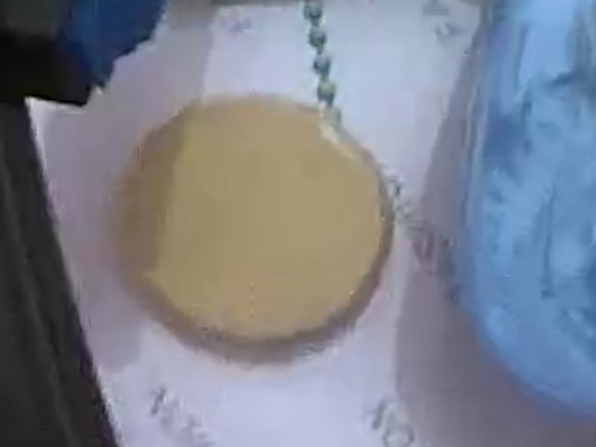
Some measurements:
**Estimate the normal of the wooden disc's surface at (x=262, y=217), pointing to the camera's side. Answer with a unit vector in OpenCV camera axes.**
[-0.17, 0.16, -0.97]

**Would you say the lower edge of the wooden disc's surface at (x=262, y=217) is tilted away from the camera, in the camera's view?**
Yes

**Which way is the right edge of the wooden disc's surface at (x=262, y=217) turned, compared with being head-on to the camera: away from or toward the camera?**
Toward

